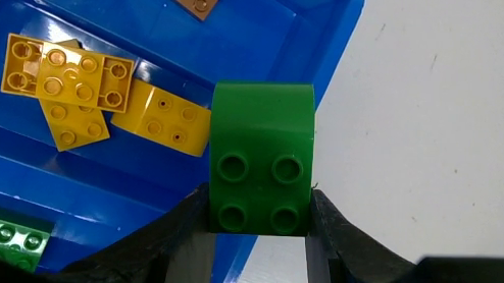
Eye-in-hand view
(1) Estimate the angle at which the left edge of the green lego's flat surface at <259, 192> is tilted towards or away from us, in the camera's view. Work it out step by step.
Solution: Normal (right, down, forward): (-0.04, 0.23, -0.97)
Result: away by 1 deg
